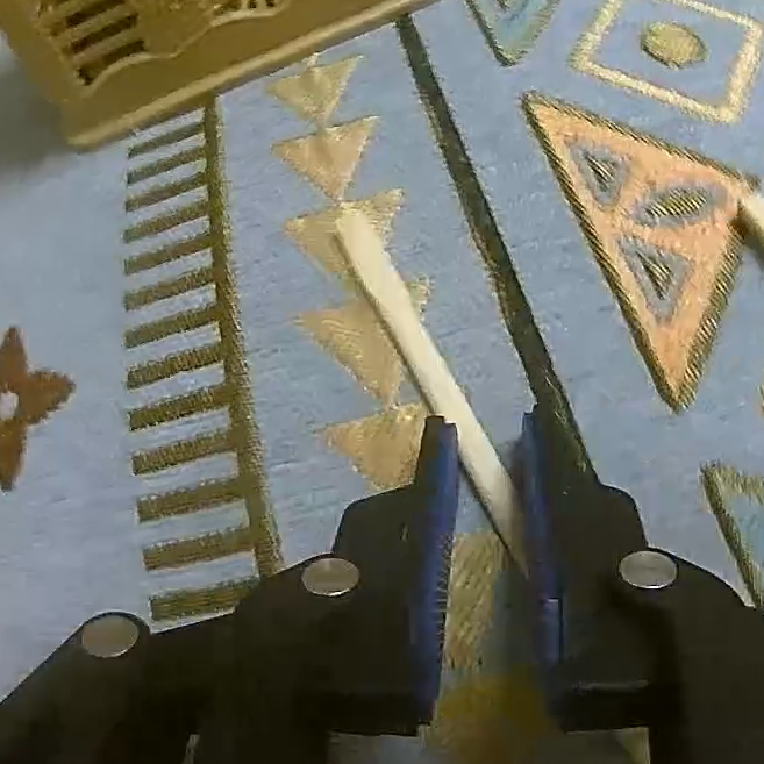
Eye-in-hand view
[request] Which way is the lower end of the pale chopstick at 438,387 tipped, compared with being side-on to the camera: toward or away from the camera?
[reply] toward the camera
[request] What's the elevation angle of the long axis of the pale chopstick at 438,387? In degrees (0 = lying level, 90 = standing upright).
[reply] 0°
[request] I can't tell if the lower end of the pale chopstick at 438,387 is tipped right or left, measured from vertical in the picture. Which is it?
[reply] right
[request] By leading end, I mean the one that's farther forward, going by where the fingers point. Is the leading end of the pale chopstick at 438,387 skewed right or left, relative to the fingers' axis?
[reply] left
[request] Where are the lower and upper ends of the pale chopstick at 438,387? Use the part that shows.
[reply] 539,560 and 341,210
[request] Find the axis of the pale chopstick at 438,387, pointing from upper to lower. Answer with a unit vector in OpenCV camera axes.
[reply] (0.40, 0.78, -0.48)
